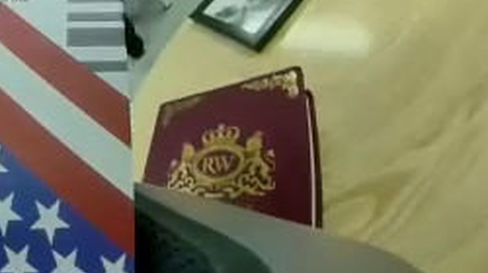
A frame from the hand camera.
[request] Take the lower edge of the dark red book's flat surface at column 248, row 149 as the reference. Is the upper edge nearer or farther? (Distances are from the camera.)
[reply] Farther.
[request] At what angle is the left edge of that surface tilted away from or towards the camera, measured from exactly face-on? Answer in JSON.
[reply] {"direction": "away", "degrees": 24}
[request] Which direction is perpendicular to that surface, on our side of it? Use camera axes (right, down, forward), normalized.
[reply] x=-0.39, y=-0.40, z=-0.83
